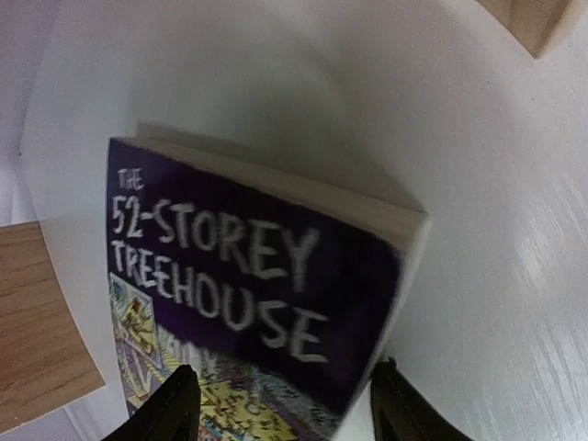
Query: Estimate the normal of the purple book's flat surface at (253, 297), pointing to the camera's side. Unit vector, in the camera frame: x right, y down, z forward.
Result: x=-0.52, y=0.16, z=-0.84
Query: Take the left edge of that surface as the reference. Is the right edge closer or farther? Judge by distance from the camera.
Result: Closer
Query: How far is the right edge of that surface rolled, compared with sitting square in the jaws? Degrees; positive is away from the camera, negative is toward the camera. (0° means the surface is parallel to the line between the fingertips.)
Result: -33
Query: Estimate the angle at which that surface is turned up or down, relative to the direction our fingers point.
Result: Up by 16 degrees
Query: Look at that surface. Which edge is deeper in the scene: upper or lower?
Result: Lower
